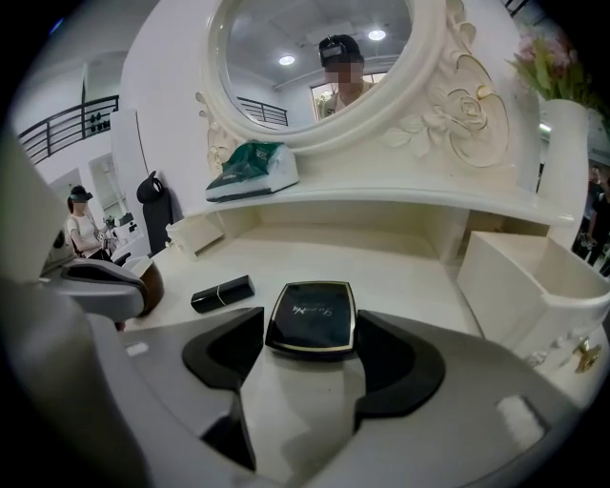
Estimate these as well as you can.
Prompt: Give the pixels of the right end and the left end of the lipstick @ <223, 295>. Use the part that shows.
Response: <252, 283> and <191, 306>

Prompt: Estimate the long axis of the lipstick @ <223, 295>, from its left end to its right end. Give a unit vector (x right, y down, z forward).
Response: [0.90, -0.36, 0.24]

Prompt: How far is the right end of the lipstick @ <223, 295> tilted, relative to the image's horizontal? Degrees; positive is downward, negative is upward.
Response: -21

